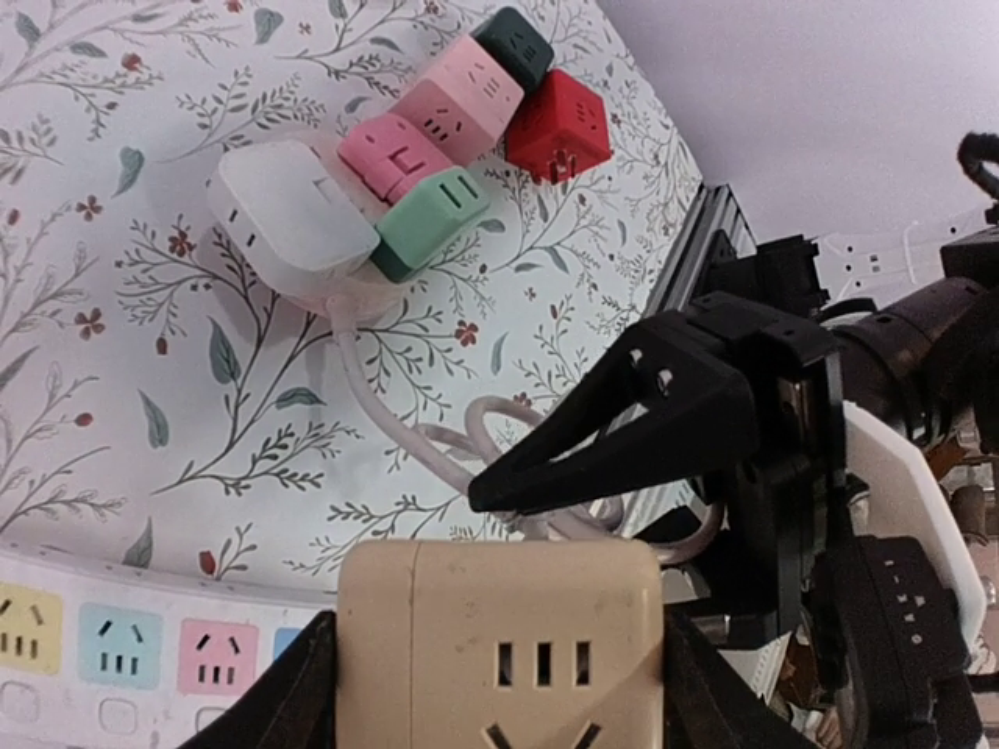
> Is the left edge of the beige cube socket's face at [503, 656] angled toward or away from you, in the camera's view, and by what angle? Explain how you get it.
Normal (right, down, forward): (-0.02, -0.34, -0.94)
Result: Away from me by 1 deg.
